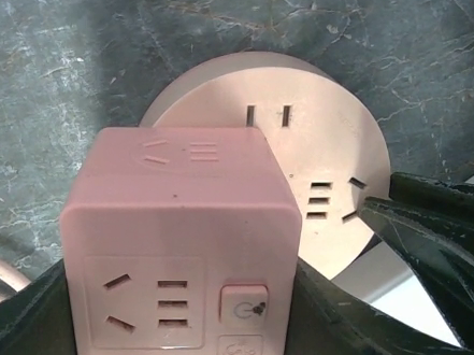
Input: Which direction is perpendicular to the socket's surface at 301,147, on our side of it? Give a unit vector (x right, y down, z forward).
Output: [0.16, 0.37, -0.91]
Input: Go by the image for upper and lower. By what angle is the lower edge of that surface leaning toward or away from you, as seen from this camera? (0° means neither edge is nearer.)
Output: away by 19°
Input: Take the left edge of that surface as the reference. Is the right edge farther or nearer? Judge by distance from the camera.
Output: farther
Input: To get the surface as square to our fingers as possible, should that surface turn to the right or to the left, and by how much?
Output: turn it left by 4°
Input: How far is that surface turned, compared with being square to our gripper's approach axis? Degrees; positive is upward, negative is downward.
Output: 25
